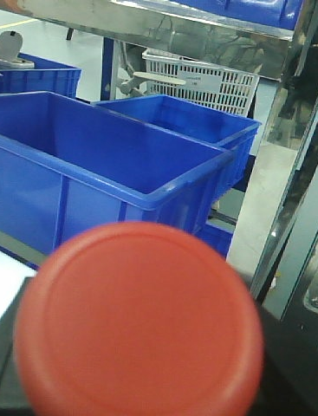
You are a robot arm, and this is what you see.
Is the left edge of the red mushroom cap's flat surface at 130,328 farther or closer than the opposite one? Closer
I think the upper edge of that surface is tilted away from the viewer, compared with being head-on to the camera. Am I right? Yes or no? Yes
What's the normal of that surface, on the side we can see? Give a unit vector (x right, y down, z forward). (0.21, -0.57, -0.79)
